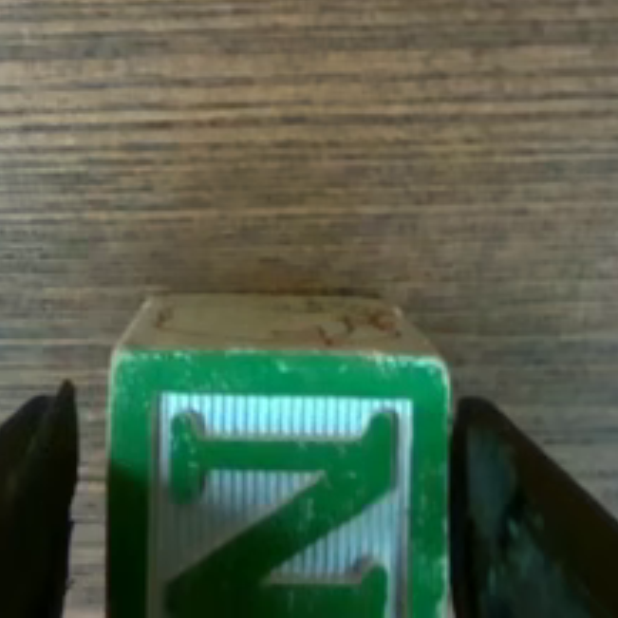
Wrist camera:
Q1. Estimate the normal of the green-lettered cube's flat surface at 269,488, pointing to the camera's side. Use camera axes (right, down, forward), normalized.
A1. [0.10, 0.19, -0.98]

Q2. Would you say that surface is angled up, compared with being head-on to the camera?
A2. no

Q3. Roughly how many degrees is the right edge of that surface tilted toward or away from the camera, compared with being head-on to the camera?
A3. away by 3 deg

